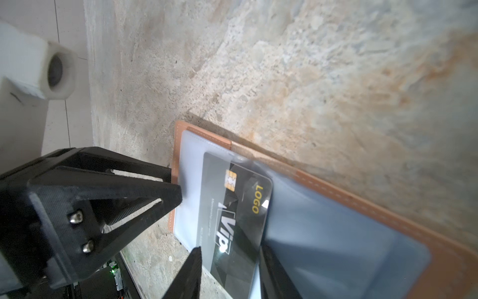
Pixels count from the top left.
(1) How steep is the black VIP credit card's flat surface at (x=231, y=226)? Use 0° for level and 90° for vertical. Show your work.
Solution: Normal (right, down, forward): x=-0.62, y=0.05, z=-0.78
Up: x=-0.64, y=0.05, z=-0.77
Result: 1 deg
